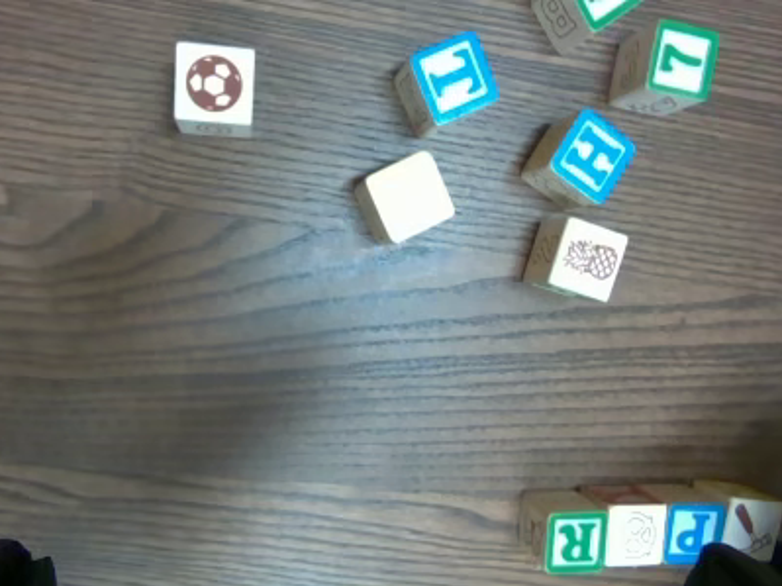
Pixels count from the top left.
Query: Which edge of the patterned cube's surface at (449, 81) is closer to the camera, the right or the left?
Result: Left.
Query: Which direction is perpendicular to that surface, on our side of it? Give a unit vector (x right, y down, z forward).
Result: x=0.20, y=0.06, z=-0.98
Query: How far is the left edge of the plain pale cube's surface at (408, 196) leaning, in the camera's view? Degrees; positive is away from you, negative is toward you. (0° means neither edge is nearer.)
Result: -13
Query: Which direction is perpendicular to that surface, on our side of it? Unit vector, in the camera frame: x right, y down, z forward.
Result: x=0.21, y=0.05, z=-0.98
